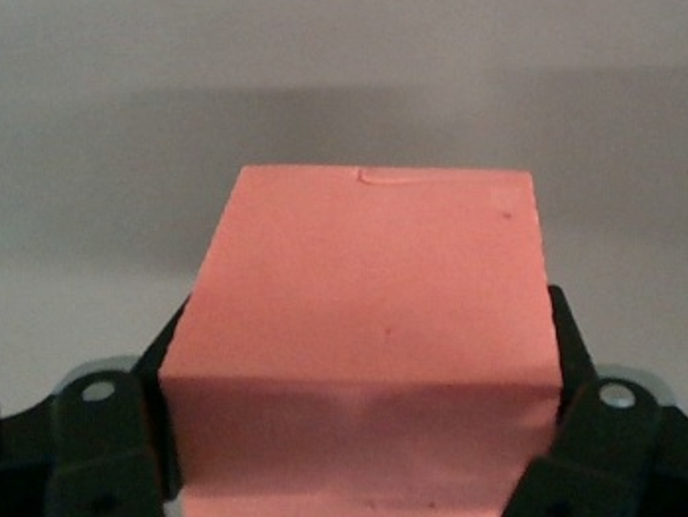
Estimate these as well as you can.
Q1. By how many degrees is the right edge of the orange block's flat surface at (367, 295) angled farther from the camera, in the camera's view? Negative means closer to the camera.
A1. -3

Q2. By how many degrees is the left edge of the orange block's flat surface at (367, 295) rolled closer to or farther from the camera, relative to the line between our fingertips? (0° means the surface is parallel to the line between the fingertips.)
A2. 1° closer

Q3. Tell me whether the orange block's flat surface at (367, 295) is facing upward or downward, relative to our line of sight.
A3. Up

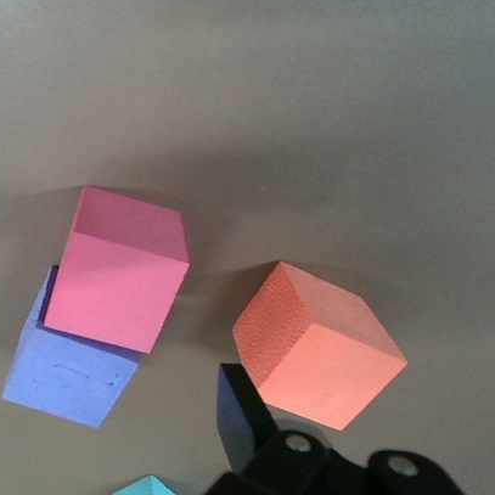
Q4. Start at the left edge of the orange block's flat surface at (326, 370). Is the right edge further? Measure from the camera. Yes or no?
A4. Yes

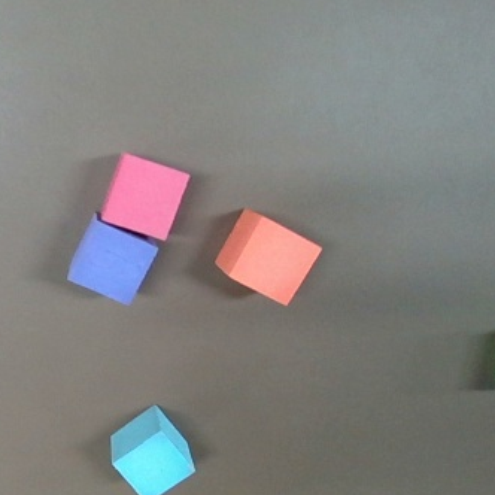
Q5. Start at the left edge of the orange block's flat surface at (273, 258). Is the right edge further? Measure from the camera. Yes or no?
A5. Yes

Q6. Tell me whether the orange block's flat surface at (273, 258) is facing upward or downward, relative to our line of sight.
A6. Down

